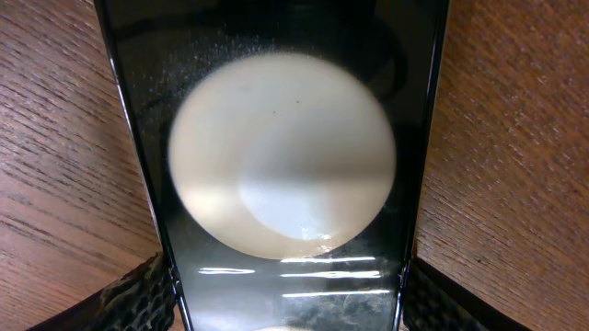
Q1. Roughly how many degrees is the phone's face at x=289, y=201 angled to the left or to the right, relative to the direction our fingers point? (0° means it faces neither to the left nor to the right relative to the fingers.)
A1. 1 deg right

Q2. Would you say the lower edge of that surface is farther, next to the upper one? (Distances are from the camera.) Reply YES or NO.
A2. YES

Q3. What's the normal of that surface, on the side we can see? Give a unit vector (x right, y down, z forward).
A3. [0.01, 0.39, -0.92]

